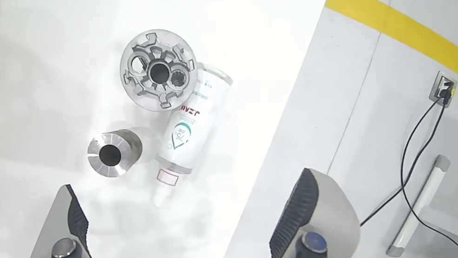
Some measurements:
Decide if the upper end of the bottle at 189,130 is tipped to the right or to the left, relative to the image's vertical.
To the right
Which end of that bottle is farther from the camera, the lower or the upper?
The lower end
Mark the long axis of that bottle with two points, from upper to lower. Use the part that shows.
221,71 and 159,187
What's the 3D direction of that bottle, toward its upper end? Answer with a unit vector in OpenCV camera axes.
(0.49, -0.86, -0.10)
